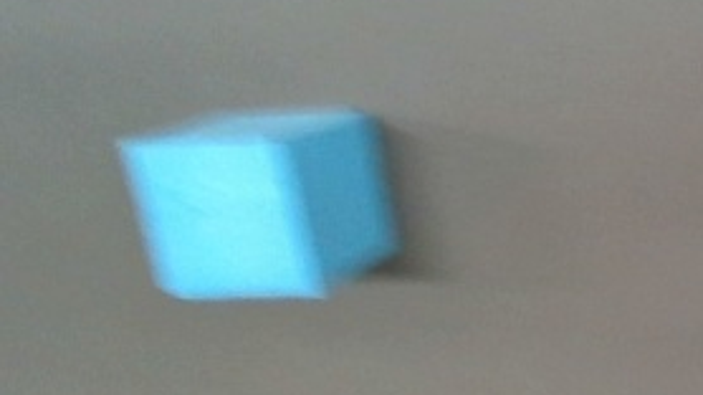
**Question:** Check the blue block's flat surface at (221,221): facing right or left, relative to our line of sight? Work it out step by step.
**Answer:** Normal (right, down, forward): x=-0.51, y=0.24, z=-0.82
Result: Left.

